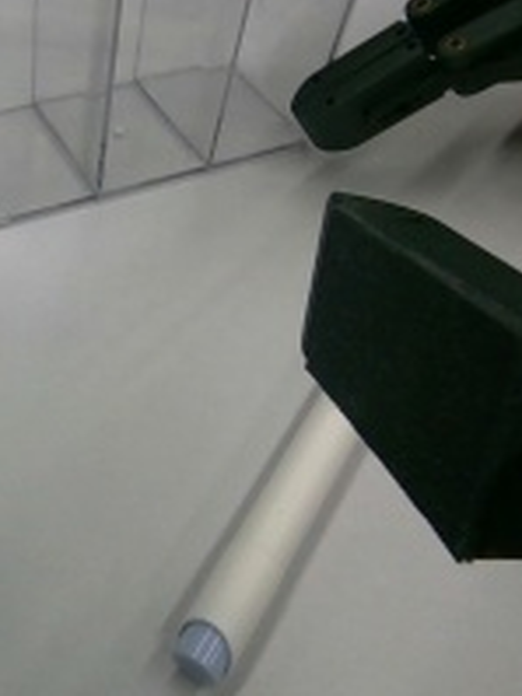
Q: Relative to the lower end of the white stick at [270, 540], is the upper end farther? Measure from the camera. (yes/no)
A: Yes
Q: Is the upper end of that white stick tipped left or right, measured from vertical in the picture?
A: Right
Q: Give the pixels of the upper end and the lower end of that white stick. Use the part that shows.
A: [346, 407] and [190, 678]
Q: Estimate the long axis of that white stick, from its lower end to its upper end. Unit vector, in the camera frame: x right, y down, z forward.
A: (0.42, -0.62, 0.66)
